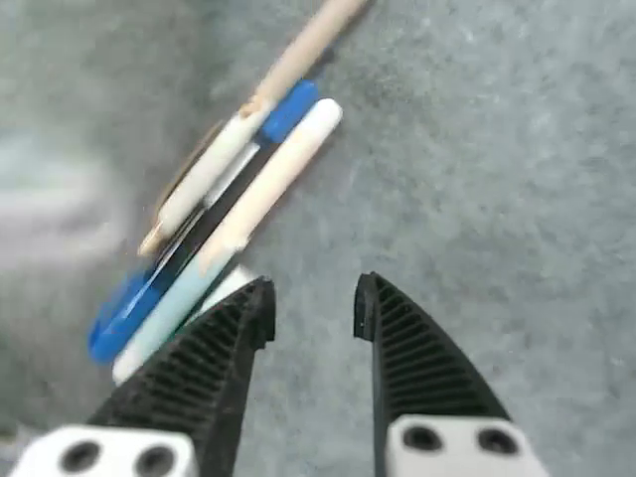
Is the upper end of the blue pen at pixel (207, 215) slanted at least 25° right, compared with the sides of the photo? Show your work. Ends: upper (313, 84); lower (90, 358)
Result: Yes
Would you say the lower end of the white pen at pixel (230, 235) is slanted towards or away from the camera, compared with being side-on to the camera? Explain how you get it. Ends: lower (115, 381); upper (335, 102)
Axis, upper to lower (right, down, forward): (-0.63, 0.77, 0.09)
Result: Away from the camera
